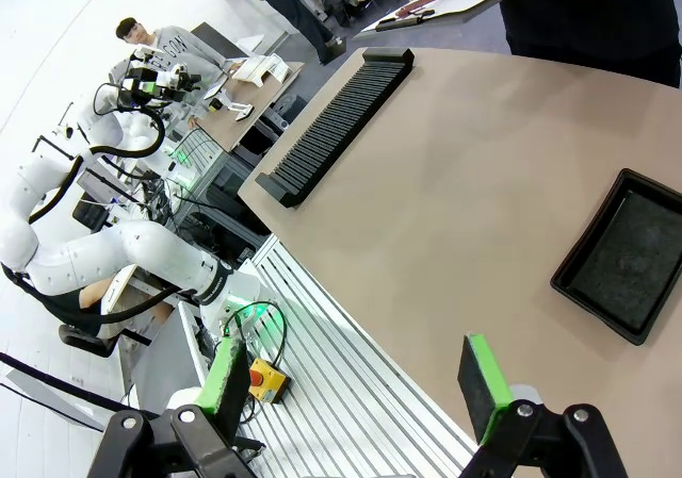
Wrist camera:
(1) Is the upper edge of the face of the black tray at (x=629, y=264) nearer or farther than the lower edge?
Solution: farther
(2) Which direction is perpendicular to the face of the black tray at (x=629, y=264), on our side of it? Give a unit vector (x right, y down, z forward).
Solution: (-0.59, -0.49, -0.64)
